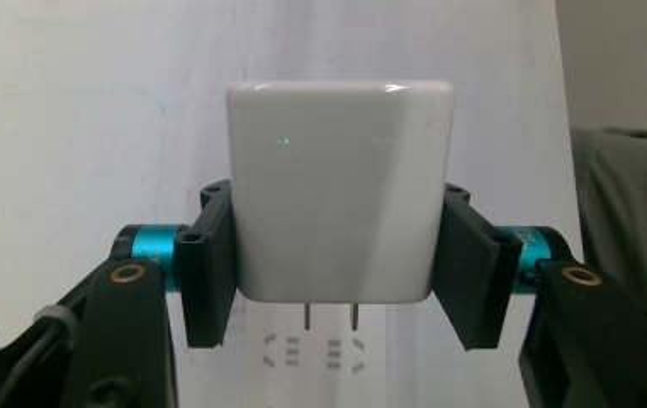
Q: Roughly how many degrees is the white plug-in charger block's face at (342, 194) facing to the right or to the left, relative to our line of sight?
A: 4 degrees right
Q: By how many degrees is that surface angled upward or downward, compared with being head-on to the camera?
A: 17 degrees down
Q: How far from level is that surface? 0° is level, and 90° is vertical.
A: 30 degrees
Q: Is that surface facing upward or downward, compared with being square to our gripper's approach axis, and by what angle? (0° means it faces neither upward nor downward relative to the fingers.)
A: 1 degree down
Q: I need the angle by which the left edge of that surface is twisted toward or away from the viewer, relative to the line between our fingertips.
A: 3 degrees away
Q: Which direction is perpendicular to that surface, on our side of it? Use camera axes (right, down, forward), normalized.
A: [0.02, 0.31, -0.95]
